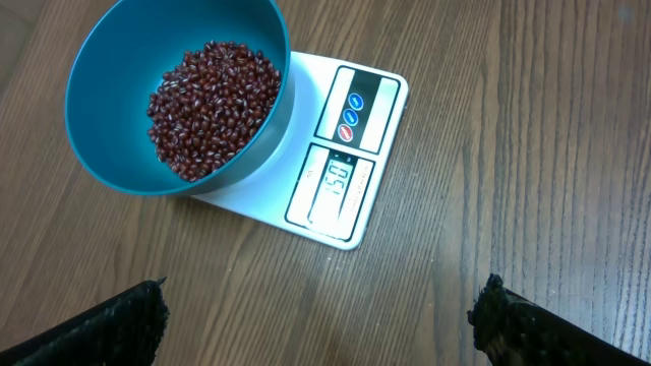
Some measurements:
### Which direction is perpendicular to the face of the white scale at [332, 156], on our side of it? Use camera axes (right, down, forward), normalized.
(-0.13, -0.20, -0.97)

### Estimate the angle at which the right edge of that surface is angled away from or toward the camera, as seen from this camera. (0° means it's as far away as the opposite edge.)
7° toward

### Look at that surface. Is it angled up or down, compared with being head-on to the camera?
up

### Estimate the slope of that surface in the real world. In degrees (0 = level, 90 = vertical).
6°

